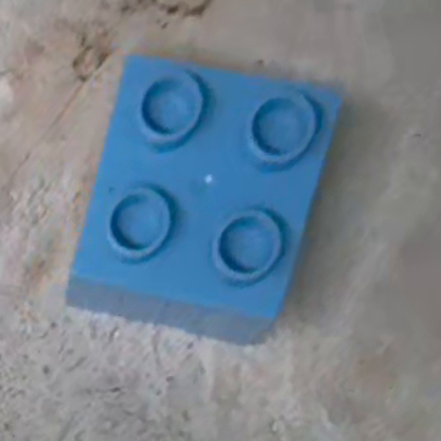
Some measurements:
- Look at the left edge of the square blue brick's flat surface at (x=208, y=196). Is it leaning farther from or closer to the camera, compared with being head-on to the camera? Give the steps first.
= Normal (right, down, forward): (0.22, -0.20, -0.96)
Result: Closer.
